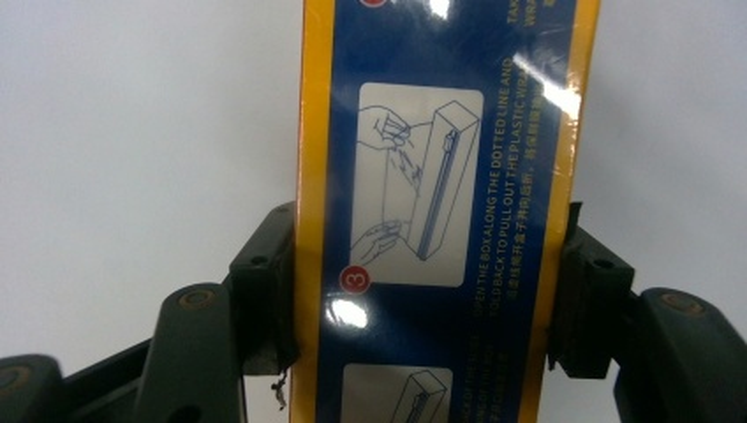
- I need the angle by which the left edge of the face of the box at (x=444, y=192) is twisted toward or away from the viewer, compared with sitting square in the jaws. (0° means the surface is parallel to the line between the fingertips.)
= 3° away from the viewer
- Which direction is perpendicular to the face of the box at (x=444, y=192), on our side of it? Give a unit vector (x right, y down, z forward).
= (-0.04, 0.18, -0.98)
